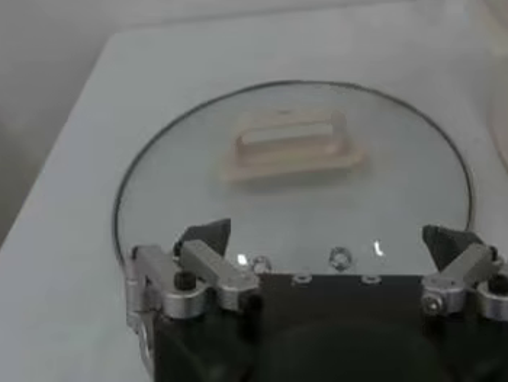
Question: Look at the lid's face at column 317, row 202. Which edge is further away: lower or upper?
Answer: Upper

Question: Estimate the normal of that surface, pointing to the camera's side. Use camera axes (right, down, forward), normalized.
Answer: [-0.14, -0.68, -0.72]

